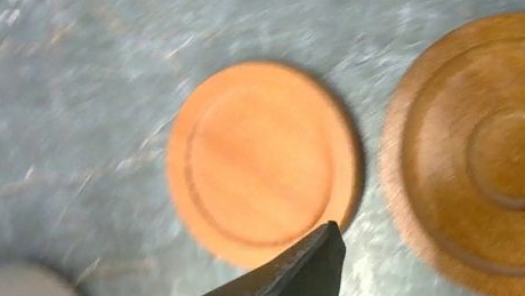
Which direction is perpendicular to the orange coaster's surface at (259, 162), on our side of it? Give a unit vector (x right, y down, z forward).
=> [-0.52, 0.03, -0.86]
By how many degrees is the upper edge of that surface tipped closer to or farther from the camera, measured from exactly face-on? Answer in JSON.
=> {"direction": "closer", "degrees": 4}
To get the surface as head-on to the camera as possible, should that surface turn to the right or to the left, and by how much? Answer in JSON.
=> {"turn": "right", "degrees": 31}
